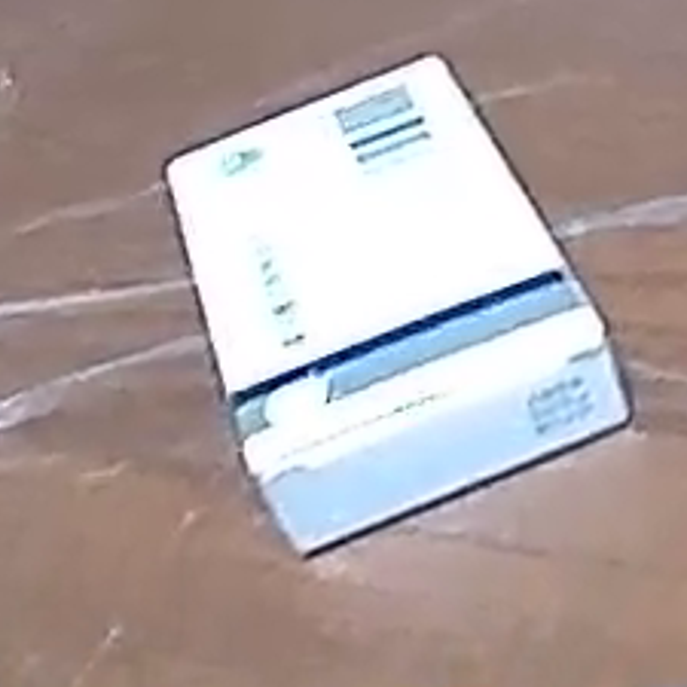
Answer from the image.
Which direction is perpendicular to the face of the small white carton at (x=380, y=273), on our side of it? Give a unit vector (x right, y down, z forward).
[-0.31, -0.77, -0.56]
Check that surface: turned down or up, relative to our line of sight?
up
